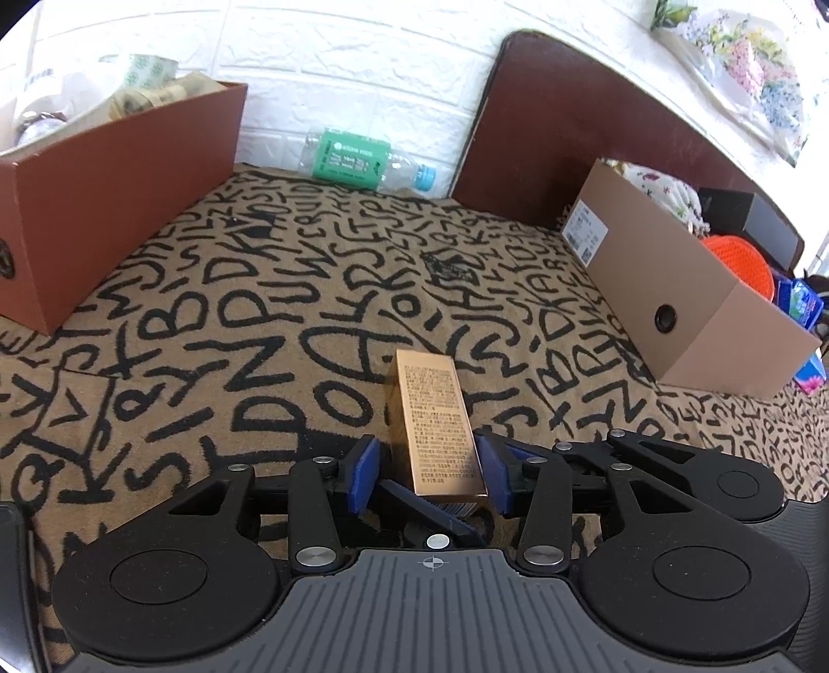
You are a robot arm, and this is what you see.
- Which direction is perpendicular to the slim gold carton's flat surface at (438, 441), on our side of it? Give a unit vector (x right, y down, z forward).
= (0.27, -0.74, -0.62)
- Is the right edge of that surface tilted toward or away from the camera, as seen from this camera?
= Away.
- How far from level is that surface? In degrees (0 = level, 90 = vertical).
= 0 degrees.
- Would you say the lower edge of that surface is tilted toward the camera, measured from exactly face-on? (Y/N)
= Y
